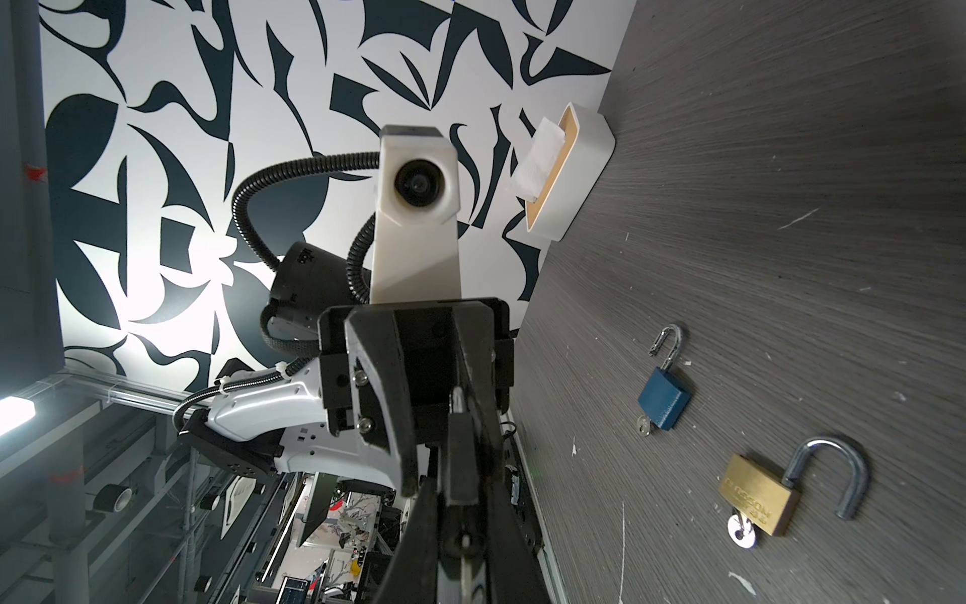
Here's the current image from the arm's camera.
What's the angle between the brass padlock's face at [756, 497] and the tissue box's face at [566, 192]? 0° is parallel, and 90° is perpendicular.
89°
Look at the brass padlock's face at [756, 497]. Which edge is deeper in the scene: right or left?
left
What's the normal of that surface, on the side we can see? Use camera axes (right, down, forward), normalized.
(-0.94, -0.25, -0.24)
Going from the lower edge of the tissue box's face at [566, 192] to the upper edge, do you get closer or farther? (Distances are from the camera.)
closer
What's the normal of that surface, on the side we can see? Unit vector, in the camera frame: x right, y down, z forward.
(0.01, 0.72, -0.69)
